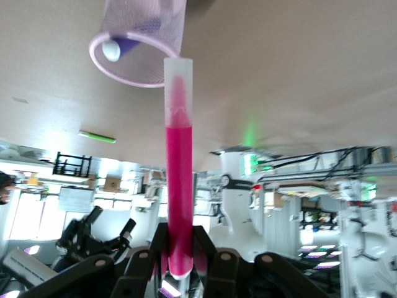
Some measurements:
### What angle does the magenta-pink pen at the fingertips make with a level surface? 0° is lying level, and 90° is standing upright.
67°

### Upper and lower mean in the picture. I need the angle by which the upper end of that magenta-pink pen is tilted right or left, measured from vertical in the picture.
1° left

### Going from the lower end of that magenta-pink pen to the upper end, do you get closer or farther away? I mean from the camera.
Closer

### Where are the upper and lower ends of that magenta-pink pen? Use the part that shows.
column 178, row 58 and column 180, row 279

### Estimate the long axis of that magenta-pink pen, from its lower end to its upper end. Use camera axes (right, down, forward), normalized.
(0.00, -0.99, -0.14)

